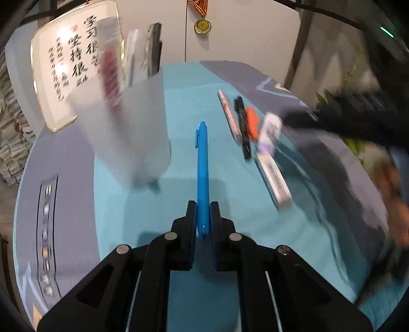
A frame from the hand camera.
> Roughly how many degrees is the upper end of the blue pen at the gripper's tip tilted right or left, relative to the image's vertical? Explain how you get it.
Ends: upper x=202, y=121; lower x=204, y=239
Result: 1 degree left.
